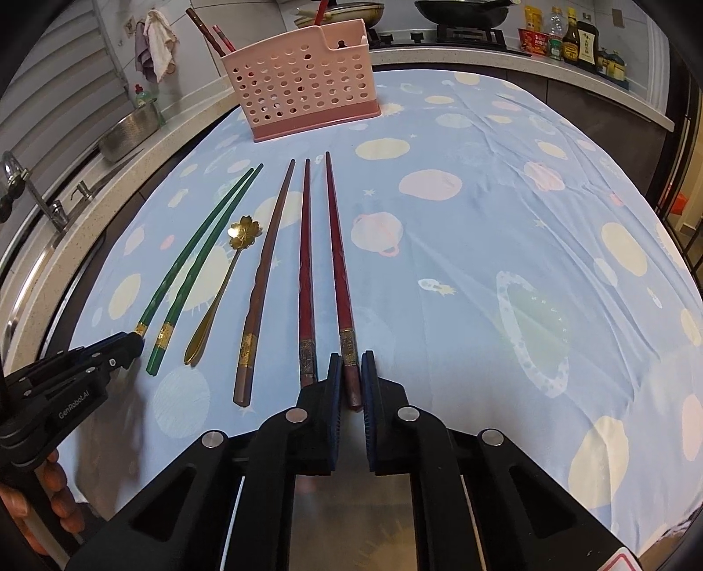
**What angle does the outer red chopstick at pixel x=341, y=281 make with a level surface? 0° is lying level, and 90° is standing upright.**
0°

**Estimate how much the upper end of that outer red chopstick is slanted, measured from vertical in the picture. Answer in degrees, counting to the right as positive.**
-6

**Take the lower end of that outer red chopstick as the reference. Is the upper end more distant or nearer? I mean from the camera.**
More distant

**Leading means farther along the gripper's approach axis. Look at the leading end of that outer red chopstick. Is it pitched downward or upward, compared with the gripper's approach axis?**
Up

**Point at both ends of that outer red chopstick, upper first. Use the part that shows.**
x=327, y=152 and x=356, y=410

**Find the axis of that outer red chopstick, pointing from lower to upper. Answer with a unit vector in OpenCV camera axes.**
x=-0.11, y=-0.79, z=0.61

